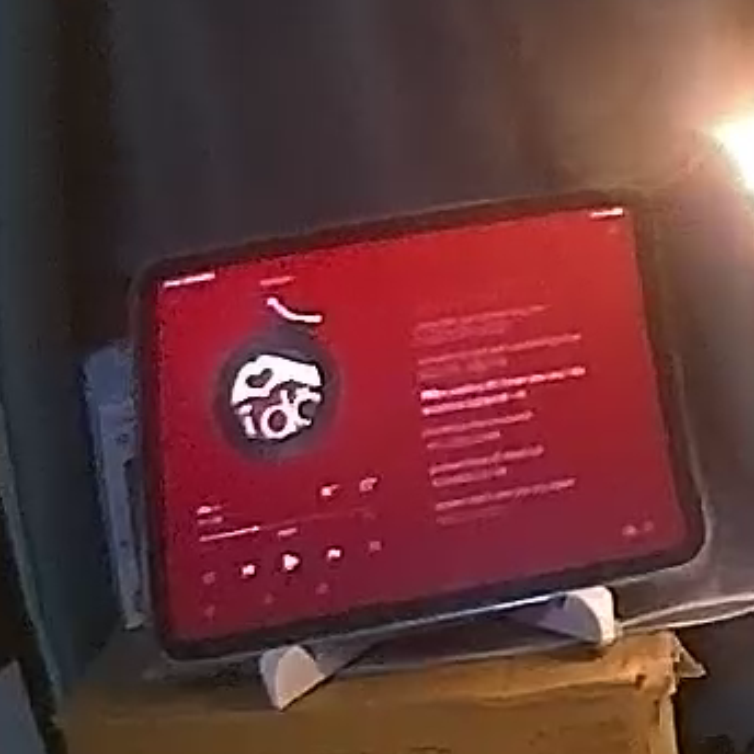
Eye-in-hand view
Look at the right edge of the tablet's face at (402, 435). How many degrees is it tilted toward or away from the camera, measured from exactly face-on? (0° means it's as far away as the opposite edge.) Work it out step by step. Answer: Normal (right, down, forward): (-0.16, -0.36, -0.92)
Result: 9 deg toward
